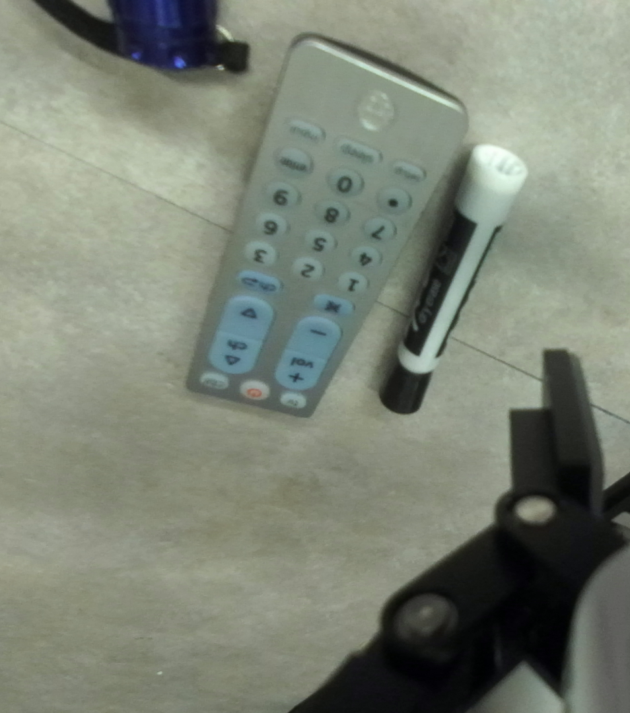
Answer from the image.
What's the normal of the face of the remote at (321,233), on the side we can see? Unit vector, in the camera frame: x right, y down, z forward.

(-0.14, 0.75, -0.64)

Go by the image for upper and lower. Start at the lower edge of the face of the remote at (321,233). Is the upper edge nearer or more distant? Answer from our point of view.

Nearer.

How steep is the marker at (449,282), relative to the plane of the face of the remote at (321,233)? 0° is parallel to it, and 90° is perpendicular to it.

2 deg.

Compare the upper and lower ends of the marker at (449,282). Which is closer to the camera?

The upper end.

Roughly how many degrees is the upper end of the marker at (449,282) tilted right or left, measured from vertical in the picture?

23 deg right.

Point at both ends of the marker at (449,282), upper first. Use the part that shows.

(504,149) and (394,411)

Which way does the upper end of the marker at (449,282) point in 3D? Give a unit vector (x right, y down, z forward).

(0.17, -0.66, -0.74)

